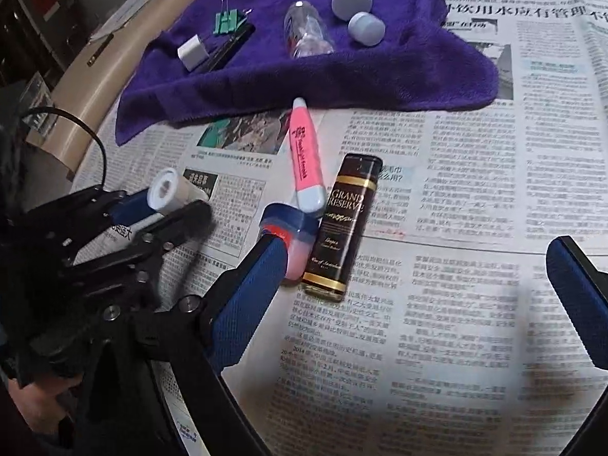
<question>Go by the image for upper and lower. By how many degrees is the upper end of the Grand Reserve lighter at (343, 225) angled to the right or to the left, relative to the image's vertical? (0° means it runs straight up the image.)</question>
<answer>18° right</answer>
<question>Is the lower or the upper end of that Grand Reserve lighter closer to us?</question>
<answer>Lower</answer>
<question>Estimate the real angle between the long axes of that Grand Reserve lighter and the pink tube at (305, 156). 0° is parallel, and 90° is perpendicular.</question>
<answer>32°</answer>
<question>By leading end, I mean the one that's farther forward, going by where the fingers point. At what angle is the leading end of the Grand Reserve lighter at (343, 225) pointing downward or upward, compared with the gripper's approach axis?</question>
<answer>44° up</answer>
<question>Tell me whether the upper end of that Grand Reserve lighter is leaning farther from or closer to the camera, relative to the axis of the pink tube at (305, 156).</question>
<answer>Closer</answer>
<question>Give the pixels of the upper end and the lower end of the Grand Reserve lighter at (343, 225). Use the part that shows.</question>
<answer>(367, 153) and (320, 297)</answer>
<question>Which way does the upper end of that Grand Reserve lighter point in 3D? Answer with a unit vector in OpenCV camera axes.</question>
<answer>x=0.35, y=-0.92, z=0.19</answer>
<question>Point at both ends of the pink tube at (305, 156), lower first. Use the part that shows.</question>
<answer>(315, 214) and (298, 98)</answer>
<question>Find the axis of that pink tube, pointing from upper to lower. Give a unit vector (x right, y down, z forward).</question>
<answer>x=0.14, y=0.89, z=-0.43</answer>
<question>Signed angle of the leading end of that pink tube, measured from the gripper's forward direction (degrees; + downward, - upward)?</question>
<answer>-39</answer>
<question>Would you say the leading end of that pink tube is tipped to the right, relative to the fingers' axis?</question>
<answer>No</answer>
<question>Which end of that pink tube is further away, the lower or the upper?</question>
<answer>Upper</answer>
